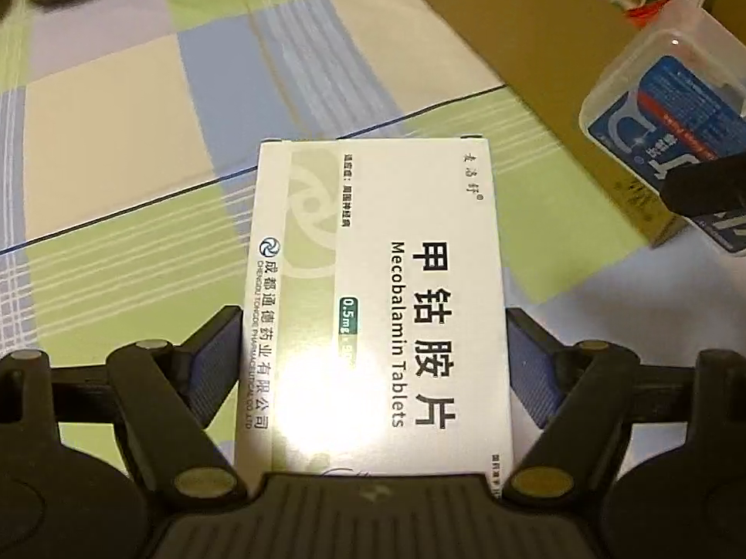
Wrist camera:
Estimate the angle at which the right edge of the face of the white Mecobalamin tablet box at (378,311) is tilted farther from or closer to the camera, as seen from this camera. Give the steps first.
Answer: Normal (right, down, forward): [-0.03, -0.33, -0.94]
Result: 1° closer to the camera.
